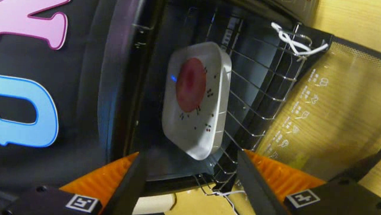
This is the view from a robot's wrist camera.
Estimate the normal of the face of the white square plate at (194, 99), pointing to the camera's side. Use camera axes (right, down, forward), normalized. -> [-0.82, 0.01, -0.57]
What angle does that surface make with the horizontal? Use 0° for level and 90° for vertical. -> 3°
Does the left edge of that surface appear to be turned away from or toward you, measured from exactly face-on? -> away
